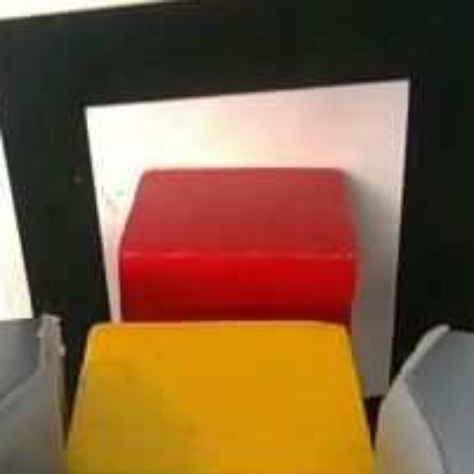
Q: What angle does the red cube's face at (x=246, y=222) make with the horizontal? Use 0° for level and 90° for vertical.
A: 90 degrees.
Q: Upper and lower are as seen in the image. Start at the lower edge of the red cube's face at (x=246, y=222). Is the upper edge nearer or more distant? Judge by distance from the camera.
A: More distant.
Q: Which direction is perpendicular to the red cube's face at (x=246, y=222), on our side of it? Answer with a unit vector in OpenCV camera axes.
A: x=0.02, y=-0.91, z=-0.42
